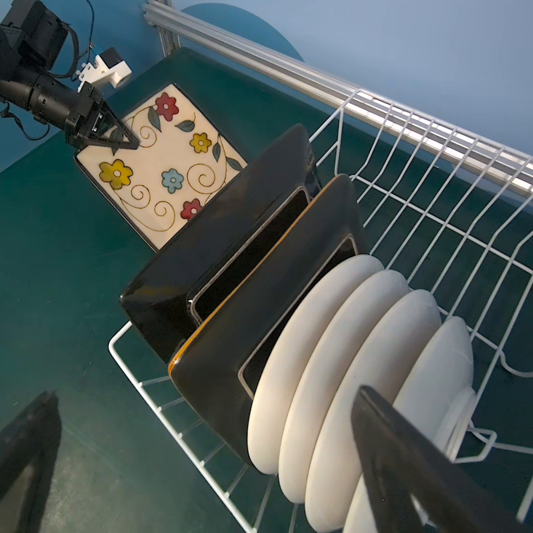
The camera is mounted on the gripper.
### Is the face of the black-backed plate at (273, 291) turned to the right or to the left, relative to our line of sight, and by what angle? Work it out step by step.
Normal (right, down, forward): x=0.57, y=0.10, z=-0.82
Result: right by 36°

